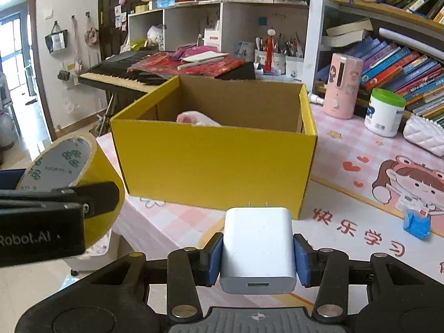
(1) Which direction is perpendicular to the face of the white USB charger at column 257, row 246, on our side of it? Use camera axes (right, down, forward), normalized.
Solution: (-0.08, -0.78, -0.62)
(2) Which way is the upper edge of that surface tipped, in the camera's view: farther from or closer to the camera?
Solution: Farther.
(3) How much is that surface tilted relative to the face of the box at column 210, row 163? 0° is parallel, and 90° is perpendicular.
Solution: 86°.
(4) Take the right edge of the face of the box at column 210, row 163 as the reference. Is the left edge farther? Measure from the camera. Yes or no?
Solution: Yes.
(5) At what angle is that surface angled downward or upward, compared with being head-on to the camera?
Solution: Down by 35°.
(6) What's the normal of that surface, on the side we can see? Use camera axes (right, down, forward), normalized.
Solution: (-0.23, 0.56, -0.80)
